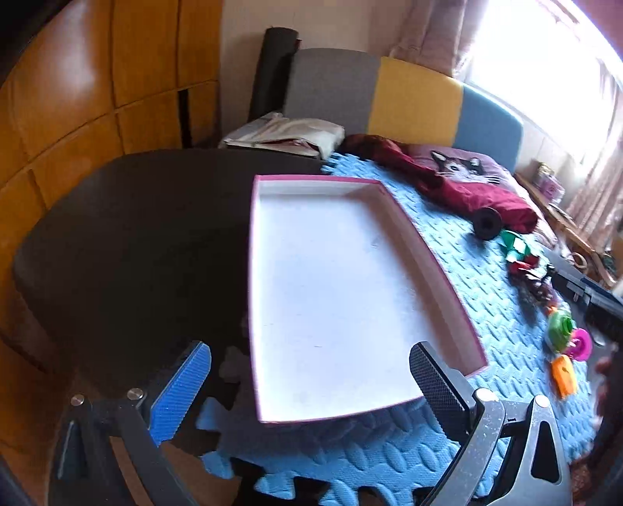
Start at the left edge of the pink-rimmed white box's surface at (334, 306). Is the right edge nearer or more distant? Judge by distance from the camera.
more distant

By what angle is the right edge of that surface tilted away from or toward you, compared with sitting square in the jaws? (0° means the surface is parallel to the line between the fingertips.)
5 degrees away from me

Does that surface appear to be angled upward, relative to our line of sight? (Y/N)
Y

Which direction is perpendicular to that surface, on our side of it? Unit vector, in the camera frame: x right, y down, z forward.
x=0.11, y=-0.71, z=-0.70

